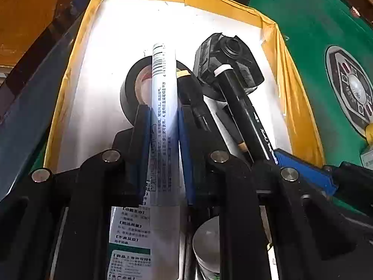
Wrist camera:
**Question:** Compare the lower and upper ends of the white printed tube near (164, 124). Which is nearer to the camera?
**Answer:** the lower end

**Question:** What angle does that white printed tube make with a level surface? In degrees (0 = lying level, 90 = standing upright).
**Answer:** 7 degrees

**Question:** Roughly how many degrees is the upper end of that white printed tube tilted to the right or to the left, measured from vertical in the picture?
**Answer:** 0 degrees

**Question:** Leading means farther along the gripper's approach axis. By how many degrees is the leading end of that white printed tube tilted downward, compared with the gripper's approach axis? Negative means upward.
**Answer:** -44

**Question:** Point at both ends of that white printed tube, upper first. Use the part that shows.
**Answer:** (163, 43) and (164, 205)

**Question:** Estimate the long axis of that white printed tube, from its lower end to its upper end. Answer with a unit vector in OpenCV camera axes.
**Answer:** (-0.04, -0.99, 0.15)

